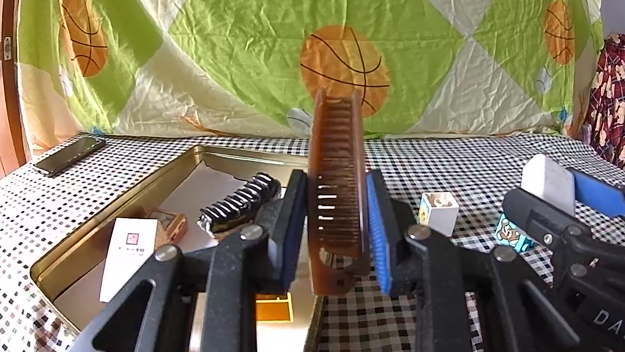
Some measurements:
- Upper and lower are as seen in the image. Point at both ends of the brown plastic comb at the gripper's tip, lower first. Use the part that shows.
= (338, 295) and (335, 89)
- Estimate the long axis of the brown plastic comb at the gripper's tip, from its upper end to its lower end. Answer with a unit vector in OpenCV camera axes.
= (-0.02, 0.93, -0.38)
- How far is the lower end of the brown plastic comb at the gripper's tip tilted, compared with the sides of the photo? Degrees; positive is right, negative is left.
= 1
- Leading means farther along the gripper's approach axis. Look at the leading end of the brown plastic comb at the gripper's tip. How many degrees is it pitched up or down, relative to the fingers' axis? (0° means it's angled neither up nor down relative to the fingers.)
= 38 deg up
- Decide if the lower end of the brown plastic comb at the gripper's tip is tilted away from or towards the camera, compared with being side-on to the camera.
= towards the camera
